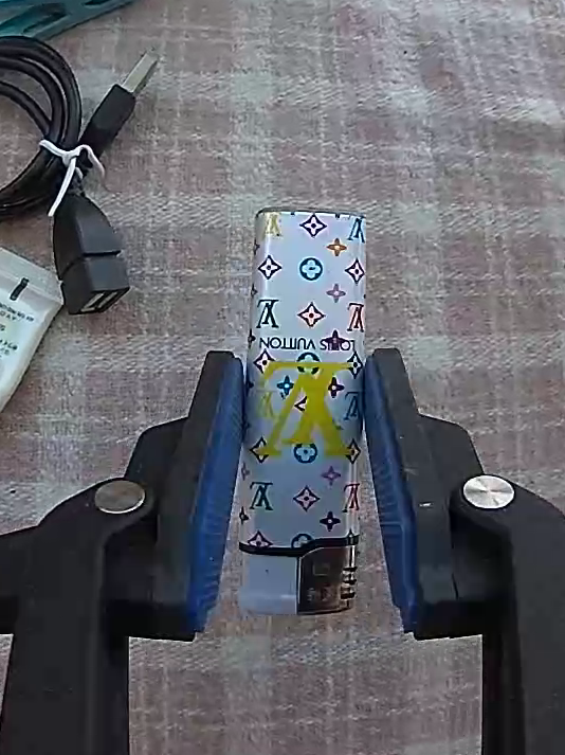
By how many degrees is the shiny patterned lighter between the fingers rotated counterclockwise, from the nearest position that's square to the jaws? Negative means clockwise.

-2

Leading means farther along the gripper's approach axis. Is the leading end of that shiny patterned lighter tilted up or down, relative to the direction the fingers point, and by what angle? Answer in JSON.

{"direction": "up", "degrees": 55}

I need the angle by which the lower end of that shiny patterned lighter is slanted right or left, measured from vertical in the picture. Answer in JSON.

{"direction": "left", "degrees": 2}

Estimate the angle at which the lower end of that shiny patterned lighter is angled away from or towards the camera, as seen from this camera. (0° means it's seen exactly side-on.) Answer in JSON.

{"direction": "towards", "degrees": 1}

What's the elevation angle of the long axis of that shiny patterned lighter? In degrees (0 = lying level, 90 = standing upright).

3 deg.

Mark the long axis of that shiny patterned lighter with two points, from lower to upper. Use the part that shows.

(297, 615) and (307, 209)

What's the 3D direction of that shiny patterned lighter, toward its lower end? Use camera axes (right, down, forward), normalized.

x=-0.03, y=1.00, z=-0.08

